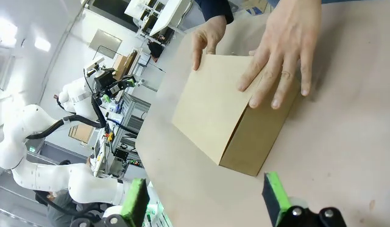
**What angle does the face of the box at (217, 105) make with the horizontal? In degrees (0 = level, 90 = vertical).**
2 degrees.

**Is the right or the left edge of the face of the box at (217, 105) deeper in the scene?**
Left.

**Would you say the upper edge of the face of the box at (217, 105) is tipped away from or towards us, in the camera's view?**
Away.

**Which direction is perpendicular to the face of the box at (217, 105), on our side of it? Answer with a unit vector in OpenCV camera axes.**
x=-0.80, y=-0.35, z=-0.48

